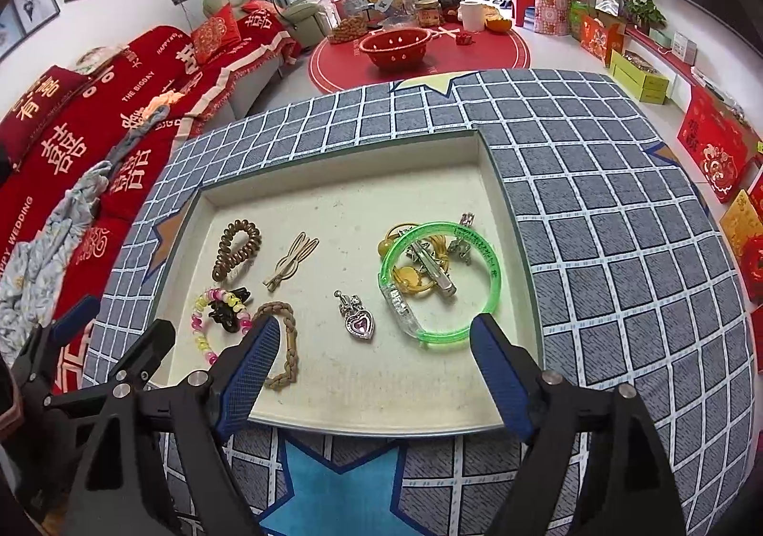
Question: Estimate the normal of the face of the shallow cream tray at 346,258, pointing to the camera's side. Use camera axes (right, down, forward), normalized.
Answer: (-0.21, -0.46, -0.86)

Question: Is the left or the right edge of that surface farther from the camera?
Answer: Left.

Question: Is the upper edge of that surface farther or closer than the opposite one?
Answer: Farther.

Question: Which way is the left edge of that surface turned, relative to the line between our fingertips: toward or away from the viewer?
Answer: Away.

